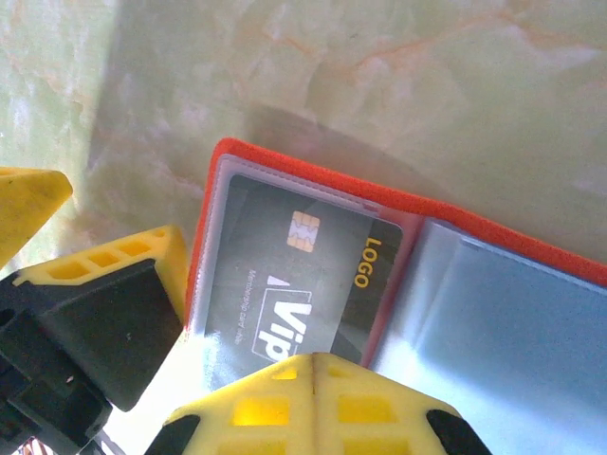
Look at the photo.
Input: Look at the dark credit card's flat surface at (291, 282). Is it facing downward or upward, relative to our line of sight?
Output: Downward
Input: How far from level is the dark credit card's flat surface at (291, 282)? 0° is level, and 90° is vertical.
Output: 11 degrees
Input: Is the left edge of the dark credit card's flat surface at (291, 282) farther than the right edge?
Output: Yes
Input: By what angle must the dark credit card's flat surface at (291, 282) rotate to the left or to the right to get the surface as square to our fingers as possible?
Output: Turn it 24 degrees to the right
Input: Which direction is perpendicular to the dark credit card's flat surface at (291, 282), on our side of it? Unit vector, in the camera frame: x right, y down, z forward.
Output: [-0.40, 0.11, -0.91]
